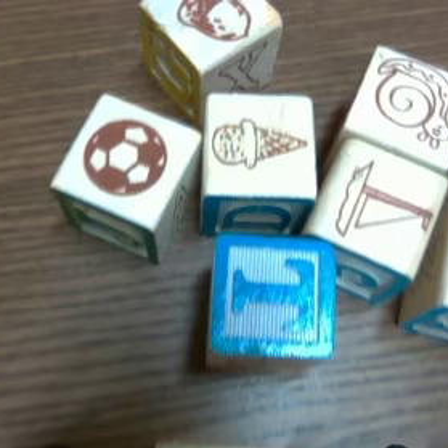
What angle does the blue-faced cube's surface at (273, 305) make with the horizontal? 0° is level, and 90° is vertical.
1°
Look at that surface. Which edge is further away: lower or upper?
the upper edge
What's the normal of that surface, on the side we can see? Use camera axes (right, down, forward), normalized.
x=0.06, y=-0.37, z=-0.93
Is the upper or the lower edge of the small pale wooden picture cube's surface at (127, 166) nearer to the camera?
the lower edge
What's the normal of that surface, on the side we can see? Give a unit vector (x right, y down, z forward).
x=0.05, y=-0.39, z=-0.92
